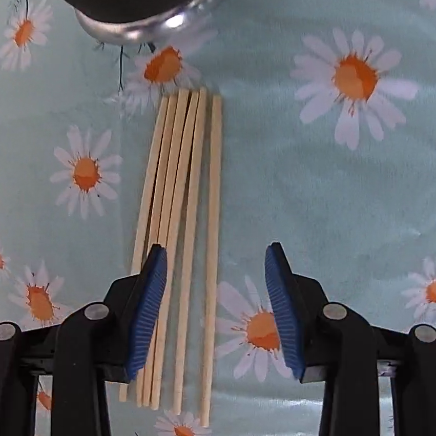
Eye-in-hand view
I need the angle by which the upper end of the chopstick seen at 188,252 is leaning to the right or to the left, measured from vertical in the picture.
right by 5 degrees
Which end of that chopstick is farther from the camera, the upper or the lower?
lower
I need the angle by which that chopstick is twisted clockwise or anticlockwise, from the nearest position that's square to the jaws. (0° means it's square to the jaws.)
clockwise by 5 degrees
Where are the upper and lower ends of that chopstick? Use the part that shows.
203,88 and 177,414
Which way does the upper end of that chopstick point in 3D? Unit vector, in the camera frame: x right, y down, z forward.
[0.09, -0.98, -0.15]
